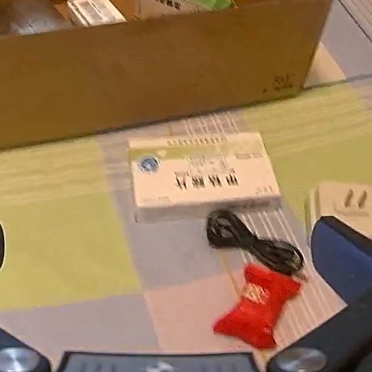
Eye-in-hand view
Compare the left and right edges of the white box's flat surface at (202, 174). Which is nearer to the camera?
Left.
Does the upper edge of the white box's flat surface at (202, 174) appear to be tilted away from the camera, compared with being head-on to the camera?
Yes.
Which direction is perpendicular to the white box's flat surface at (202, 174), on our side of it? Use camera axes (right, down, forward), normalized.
(0.11, -0.57, -0.82)
